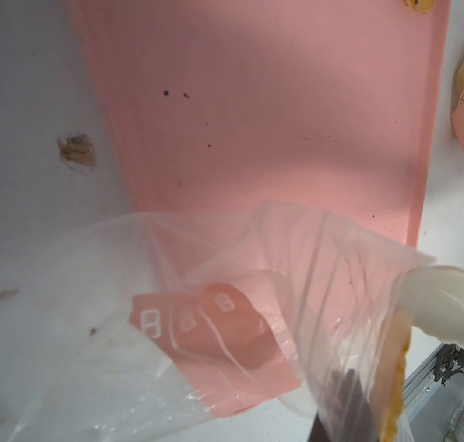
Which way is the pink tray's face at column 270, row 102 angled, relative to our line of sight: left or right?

Right.

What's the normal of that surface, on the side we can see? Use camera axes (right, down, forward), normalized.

(0.38, 0.27, -0.89)

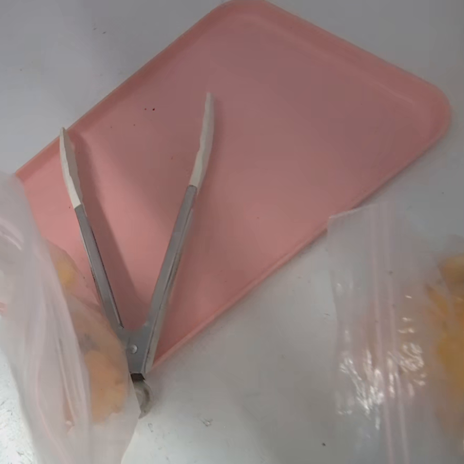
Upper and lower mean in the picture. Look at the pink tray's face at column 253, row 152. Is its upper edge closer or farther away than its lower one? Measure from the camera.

Farther away.

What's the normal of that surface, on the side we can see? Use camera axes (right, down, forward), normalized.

(0.12, -0.57, -0.82)

